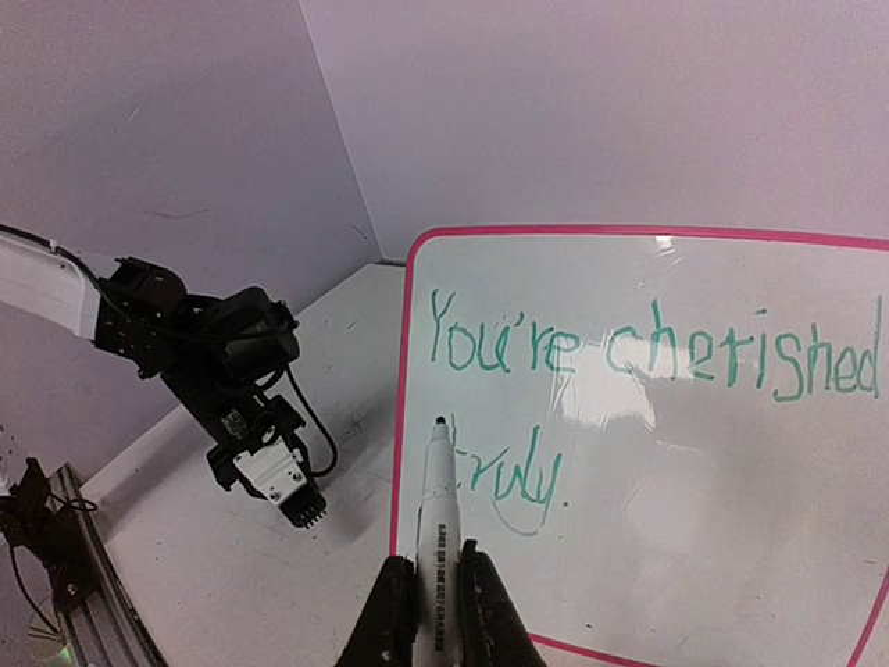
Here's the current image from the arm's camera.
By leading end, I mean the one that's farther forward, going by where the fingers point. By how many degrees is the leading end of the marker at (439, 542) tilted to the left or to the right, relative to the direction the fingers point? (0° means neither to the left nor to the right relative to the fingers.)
2 degrees right.

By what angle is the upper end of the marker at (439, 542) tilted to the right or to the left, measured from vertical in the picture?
2 degrees right.

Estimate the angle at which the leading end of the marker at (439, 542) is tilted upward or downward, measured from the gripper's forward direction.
4 degrees down.

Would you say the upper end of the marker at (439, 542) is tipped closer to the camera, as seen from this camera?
No.

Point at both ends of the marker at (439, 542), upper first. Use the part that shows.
(442, 417) and (435, 666)

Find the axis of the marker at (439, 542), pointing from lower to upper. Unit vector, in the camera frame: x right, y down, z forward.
x=0.01, y=-0.38, z=0.92

